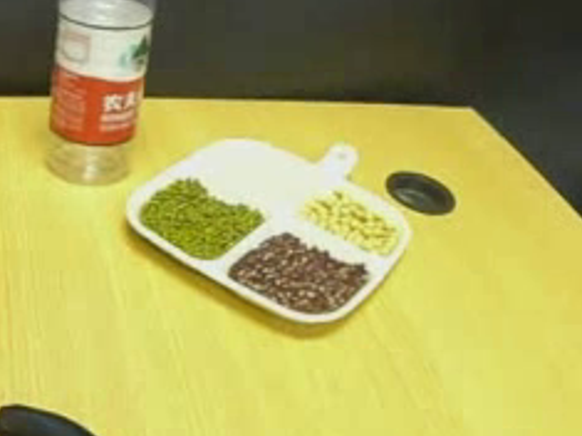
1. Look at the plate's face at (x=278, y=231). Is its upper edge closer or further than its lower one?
Further
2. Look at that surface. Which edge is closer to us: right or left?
The left edge
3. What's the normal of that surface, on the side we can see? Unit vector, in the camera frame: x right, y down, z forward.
(0.23, -0.77, -0.60)
